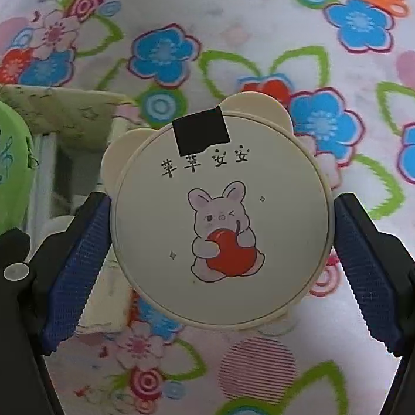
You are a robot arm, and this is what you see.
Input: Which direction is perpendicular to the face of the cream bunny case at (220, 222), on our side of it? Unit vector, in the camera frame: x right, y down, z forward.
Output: x=-0.06, y=-0.10, z=-0.99
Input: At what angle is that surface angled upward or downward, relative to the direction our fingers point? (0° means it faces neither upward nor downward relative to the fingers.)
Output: 37 degrees up
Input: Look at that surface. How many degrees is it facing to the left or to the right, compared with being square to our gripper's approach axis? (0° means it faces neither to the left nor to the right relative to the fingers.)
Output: 2 degrees left
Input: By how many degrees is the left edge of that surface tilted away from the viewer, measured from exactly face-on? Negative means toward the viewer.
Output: 1
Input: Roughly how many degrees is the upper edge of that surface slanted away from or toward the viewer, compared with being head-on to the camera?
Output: 3 degrees away
